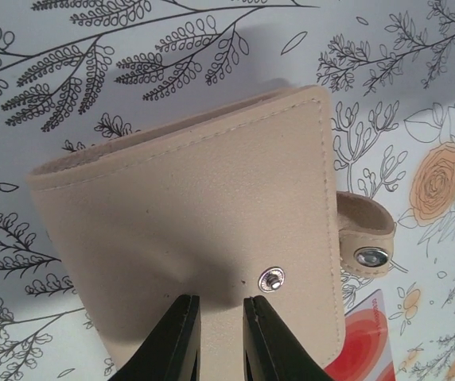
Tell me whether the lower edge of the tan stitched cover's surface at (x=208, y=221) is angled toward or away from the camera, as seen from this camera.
away
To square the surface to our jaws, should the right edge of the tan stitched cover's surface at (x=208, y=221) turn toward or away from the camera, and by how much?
turn it toward the camera by 22°
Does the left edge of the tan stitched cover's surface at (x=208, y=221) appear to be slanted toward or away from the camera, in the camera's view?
toward
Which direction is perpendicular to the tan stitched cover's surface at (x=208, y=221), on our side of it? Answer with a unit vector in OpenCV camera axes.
[0.39, 0.34, -0.86]
